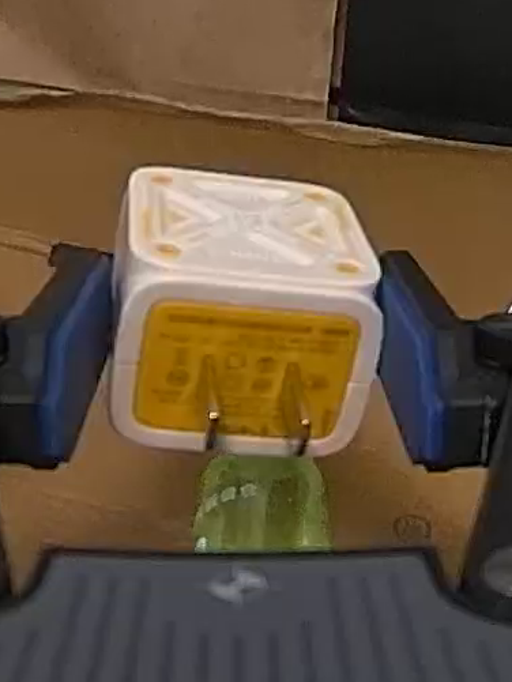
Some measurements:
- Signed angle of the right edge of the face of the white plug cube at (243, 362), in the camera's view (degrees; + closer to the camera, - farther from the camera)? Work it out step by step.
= Normal (right, down, forward): (0.12, 0.43, -0.89)
Result: -7
